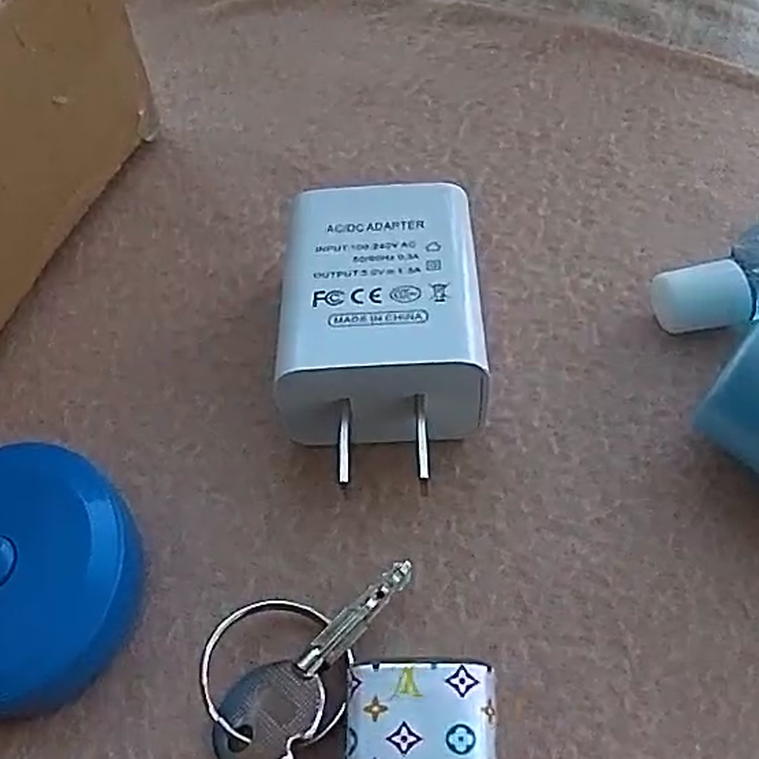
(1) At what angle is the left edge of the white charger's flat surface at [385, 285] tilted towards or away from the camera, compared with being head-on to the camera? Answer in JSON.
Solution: {"direction": "away", "degrees": 4}
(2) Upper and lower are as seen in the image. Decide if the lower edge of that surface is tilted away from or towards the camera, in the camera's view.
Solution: towards
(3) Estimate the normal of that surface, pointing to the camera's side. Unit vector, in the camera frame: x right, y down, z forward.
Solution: (-0.06, -0.60, -0.80)
